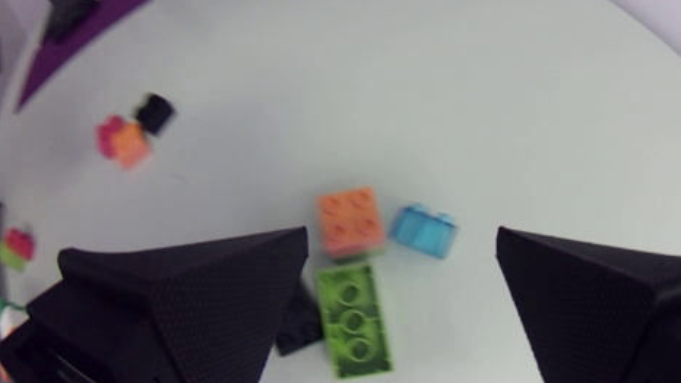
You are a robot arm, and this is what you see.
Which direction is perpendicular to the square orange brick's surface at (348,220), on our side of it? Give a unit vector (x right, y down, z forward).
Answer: [-0.19, -0.43, -0.88]
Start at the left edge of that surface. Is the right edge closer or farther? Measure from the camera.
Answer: Closer.
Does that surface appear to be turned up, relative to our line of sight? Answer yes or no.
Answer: Yes.
